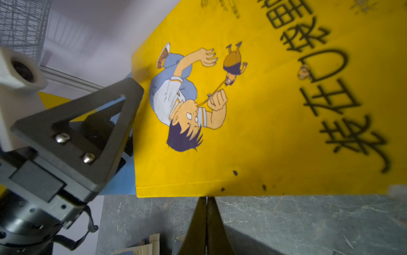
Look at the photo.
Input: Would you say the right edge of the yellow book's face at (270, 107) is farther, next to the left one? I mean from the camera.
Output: No
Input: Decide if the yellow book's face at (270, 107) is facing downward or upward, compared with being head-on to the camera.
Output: Upward
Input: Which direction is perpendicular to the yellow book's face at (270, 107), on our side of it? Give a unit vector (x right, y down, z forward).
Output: x=-0.61, y=-0.11, z=-0.79
